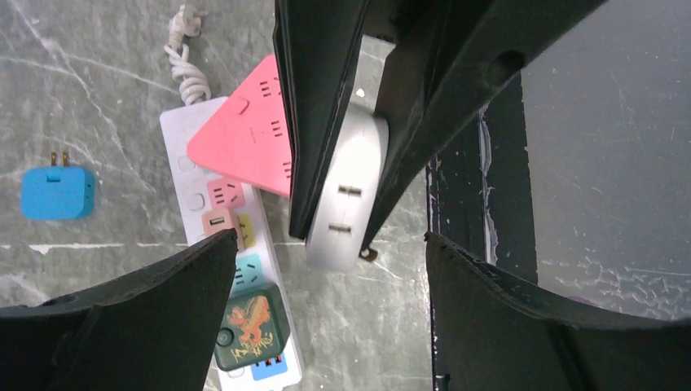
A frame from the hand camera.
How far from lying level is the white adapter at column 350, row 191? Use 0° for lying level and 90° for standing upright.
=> 21°
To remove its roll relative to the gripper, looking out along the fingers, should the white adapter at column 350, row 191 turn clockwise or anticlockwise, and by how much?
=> turn it anticlockwise by 19°
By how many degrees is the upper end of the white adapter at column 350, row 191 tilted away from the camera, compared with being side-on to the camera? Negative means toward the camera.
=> -14
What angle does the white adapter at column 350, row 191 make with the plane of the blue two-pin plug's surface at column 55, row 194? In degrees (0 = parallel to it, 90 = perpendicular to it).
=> 23°
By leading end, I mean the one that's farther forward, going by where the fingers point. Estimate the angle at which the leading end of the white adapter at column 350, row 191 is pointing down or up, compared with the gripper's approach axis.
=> up by 54°
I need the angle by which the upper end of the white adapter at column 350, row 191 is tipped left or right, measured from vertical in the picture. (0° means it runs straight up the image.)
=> right by 17°
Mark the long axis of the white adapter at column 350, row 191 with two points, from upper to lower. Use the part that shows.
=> column 375, row 110 and column 325, row 271
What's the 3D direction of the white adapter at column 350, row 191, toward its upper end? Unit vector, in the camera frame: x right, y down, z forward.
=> [0.29, -0.93, -0.24]
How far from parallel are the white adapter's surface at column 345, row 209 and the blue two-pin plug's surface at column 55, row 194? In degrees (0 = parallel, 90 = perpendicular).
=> 28°
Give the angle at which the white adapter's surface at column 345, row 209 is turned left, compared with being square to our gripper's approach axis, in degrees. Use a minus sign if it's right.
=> -8
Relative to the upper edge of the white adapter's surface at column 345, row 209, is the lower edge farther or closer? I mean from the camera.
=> farther
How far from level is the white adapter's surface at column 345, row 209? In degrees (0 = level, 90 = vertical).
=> 27°
